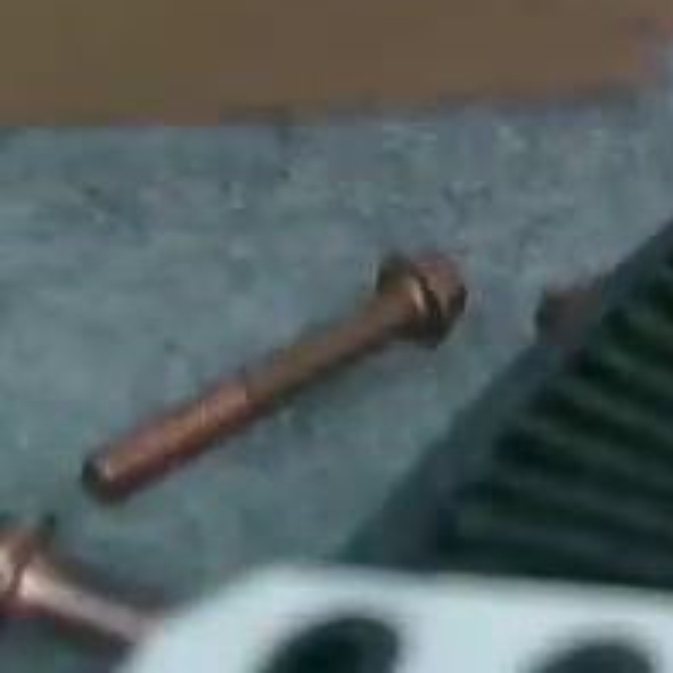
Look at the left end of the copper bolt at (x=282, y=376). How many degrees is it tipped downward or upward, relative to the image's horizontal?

downward by 30°

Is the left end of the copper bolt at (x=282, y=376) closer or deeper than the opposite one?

closer

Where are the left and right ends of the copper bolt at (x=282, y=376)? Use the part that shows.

(x=87, y=490) and (x=460, y=272)

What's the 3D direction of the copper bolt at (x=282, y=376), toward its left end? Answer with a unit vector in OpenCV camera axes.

(-0.76, 0.43, -0.49)

